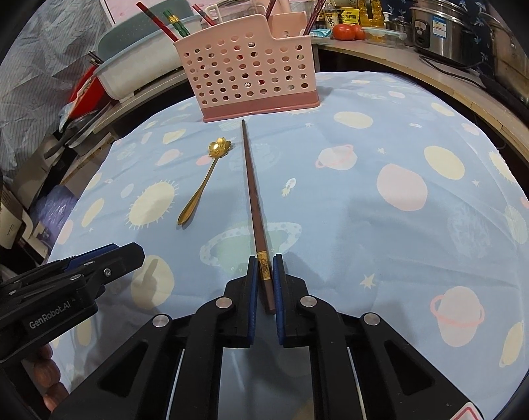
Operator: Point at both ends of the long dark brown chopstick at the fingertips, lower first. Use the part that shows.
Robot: (x=271, y=314) and (x=243, y=119)
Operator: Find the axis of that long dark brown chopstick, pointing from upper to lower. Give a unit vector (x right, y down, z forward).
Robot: [0.14, 0.74, -0.66]
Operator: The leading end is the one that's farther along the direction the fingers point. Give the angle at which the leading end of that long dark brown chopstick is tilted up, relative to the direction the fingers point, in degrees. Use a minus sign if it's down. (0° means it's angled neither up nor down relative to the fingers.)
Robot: 34
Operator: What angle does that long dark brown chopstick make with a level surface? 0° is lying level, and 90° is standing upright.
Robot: 1 degree
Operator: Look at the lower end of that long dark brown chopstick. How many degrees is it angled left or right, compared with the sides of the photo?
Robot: Right by 8 degrees
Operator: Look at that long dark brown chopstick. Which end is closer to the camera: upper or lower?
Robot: Lower
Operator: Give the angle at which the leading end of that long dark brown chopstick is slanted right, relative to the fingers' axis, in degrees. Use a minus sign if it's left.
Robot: -10
